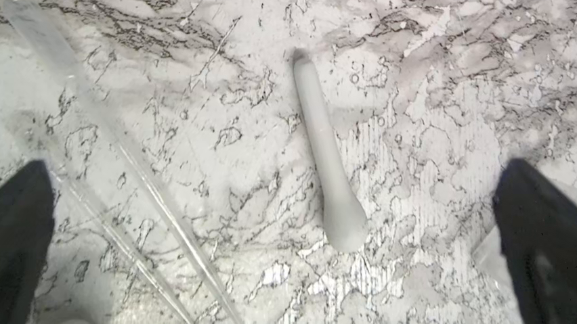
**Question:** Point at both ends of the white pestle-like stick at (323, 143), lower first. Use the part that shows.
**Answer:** (352, 251) and (298, 51)

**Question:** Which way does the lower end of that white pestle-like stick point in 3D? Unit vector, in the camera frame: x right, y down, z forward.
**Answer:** (0.27, 0.93, 0.25)

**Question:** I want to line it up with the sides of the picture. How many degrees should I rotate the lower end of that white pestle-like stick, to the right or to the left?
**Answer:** turn it to the left by 15°

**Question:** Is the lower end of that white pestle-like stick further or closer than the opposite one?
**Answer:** further

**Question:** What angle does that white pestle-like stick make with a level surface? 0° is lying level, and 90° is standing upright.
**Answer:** 8°

